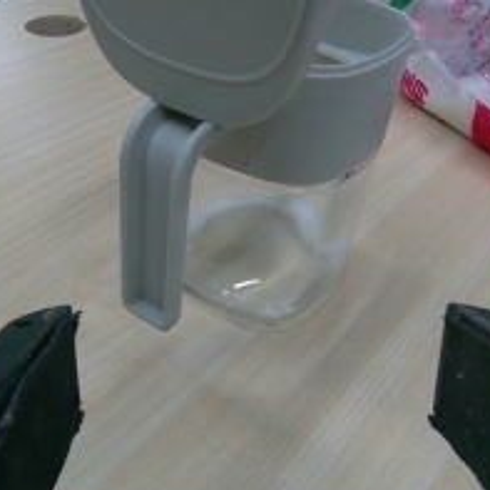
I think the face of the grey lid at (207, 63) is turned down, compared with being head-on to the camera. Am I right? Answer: Yes.
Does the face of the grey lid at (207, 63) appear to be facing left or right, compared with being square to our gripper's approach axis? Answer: Left.
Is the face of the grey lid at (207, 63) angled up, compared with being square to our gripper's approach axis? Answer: No.
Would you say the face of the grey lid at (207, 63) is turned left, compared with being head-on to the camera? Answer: Yes.
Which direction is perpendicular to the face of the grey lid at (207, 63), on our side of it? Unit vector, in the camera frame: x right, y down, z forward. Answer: (-0.53, 0.56, -0.64)
